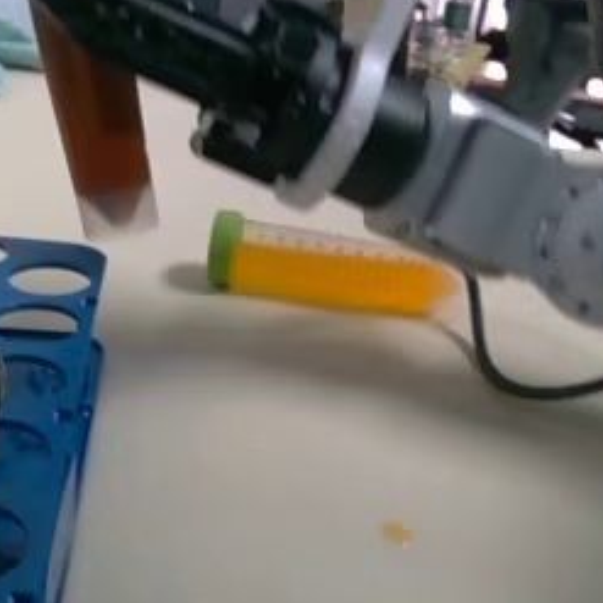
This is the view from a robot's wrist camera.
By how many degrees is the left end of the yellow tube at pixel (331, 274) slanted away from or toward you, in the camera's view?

3 deg toward

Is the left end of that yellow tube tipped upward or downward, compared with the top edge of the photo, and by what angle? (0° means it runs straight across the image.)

10 deg up

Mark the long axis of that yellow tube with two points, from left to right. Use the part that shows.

(208, 251) and (456, 296)

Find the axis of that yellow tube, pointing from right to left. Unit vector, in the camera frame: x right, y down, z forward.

[-0.98, -0.18, -0.03]

